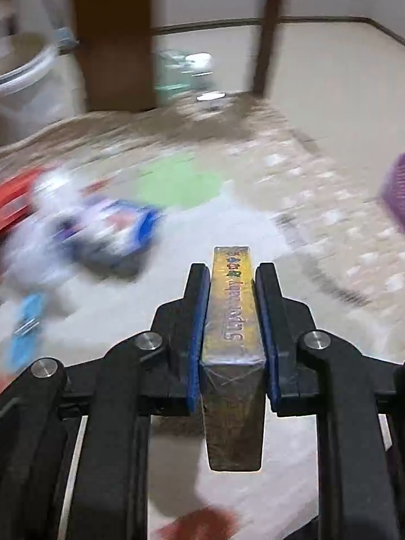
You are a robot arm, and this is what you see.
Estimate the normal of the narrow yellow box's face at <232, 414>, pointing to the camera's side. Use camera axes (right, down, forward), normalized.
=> [-0.08, 0.51, -0.86]
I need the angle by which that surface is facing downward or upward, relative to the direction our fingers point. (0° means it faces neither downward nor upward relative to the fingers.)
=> down by 1 deg
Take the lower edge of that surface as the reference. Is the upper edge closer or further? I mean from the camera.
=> closer
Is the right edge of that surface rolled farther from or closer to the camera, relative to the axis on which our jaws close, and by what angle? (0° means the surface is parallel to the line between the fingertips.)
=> closer by 1 deg
